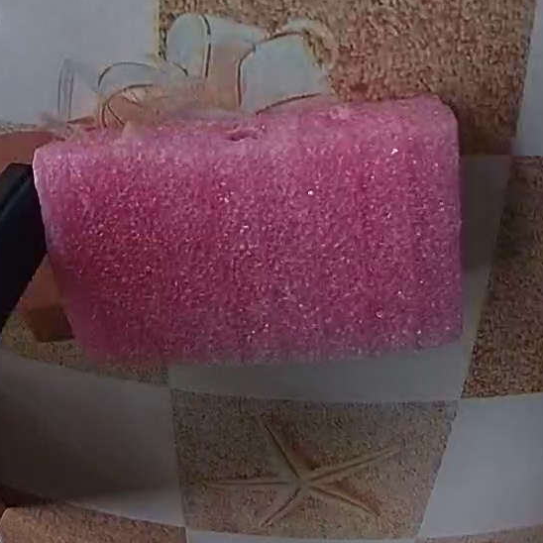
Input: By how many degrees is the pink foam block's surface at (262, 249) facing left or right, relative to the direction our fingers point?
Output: 2° left.
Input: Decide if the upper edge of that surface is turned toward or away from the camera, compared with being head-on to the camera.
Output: Toward.
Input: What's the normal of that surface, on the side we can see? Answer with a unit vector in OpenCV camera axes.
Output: x=-0.09, y=0.46, z=-0.88
